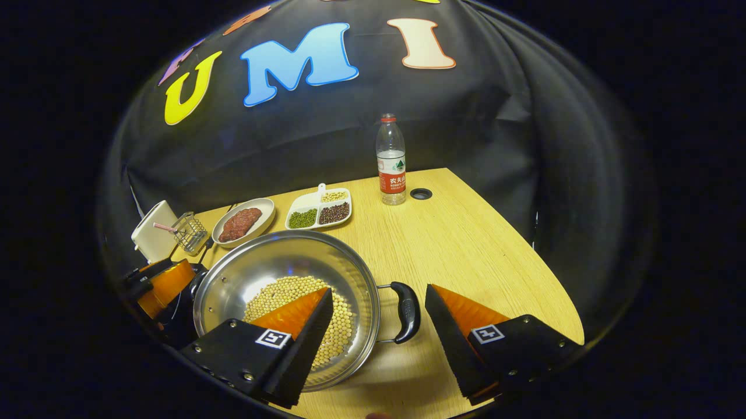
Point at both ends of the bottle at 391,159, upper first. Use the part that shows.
386,113 and 394,205

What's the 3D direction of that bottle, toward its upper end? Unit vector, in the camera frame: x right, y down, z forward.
(-0.09, -0.91, -0.40)

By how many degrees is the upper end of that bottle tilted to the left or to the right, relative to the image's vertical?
5° left

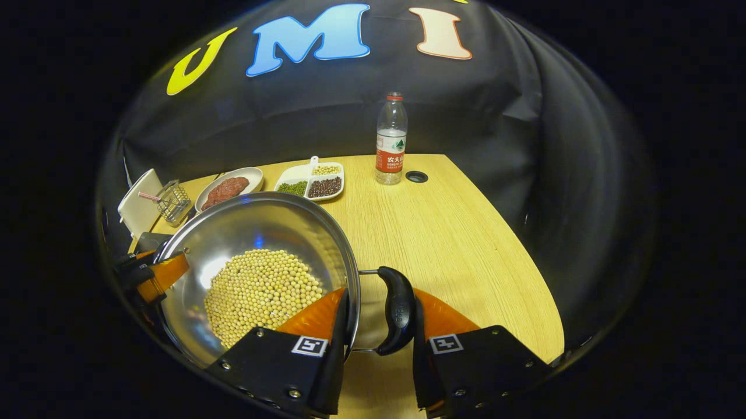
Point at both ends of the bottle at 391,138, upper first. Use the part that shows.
394,92 and 387,184

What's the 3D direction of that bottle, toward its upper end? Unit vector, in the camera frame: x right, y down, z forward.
(0.03, -0.85, -0.53)

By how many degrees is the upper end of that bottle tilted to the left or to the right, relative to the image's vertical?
4° right

